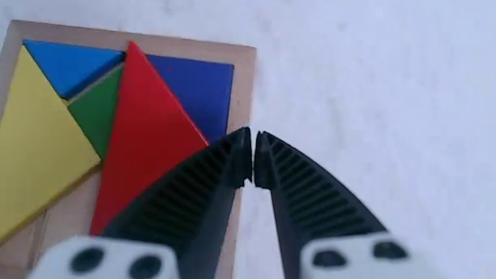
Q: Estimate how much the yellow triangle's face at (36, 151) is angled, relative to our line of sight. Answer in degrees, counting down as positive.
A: -6
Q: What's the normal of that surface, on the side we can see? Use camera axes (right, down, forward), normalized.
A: [-0.07, -0.09, -0.99]
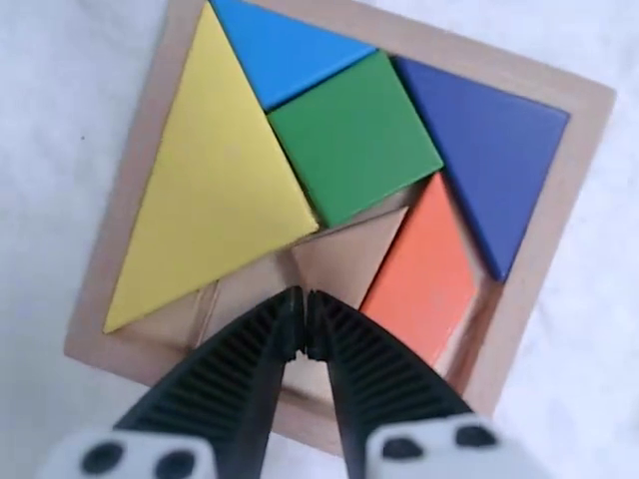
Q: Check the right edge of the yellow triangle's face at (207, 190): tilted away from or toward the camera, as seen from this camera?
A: toward
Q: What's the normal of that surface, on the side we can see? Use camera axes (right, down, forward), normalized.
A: [-0.09, 0.04, -0.99]
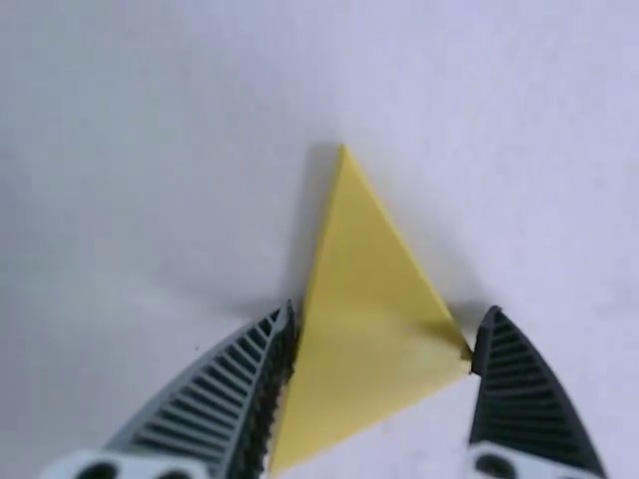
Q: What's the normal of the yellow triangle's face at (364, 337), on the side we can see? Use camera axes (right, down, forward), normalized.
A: [-0.06, 0.30, -0.95]
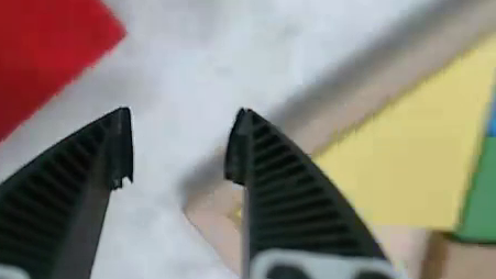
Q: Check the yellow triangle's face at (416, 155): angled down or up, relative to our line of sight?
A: down
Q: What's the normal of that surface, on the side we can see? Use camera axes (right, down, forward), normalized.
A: [0.15, 0.37, -0.92]
